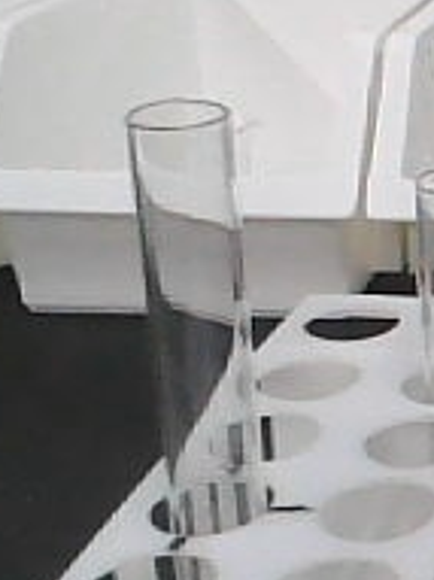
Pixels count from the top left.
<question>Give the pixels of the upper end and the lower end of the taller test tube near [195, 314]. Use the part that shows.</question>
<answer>[169, 98] and [220, 531]</answer>
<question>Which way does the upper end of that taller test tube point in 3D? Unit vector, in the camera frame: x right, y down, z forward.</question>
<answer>(-0.10, -0.90, -0.43)</answer>
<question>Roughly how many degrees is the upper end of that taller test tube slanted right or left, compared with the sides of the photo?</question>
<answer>7° left</answer>
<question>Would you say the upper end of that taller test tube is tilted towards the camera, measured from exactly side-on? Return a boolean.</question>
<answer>true</answer>
